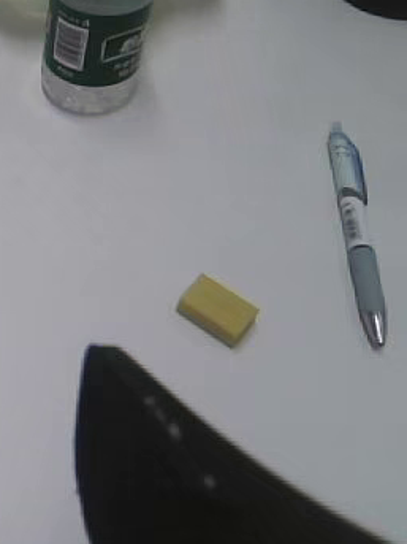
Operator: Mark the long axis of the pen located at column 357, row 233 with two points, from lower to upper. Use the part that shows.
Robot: column 377, row 348 and column 337, row 122
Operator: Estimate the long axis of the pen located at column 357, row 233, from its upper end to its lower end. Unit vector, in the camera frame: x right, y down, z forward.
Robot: x=0.00, y=0.81, z=-0.58
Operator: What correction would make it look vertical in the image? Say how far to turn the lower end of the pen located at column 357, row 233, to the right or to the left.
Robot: turn it to the left by 10 deg
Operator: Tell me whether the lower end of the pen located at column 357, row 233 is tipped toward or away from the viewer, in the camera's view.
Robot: toward the viewer
